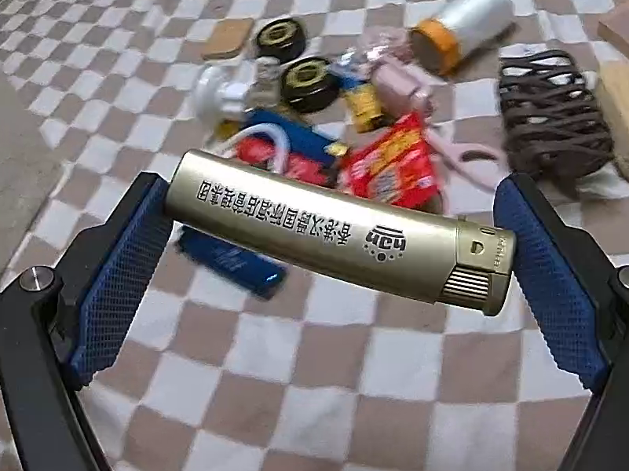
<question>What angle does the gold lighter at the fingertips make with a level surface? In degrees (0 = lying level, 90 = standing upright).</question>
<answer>12°</answer>
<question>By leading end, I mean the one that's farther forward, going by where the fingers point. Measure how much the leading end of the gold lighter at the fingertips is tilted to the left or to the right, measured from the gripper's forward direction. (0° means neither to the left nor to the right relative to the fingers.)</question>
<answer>71° left</answer>
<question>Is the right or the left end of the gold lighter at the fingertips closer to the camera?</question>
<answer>right</answer>
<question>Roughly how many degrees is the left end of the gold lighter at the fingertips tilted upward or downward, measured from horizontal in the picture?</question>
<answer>17° up</answer>
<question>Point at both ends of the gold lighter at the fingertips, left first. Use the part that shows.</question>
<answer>(172, 175) and (509, 281)</answer>
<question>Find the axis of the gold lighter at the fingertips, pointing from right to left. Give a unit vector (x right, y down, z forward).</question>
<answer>x=-0.92, y=-0.31, z=0.22</answer>
